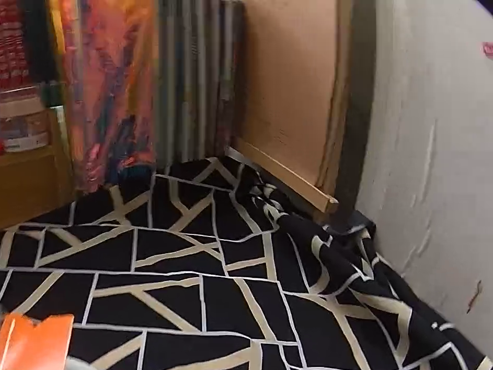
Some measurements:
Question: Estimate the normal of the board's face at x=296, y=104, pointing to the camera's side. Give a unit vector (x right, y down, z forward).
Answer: (-0.81, 0.09, -0.57)

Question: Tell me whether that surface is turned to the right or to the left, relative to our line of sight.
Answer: left

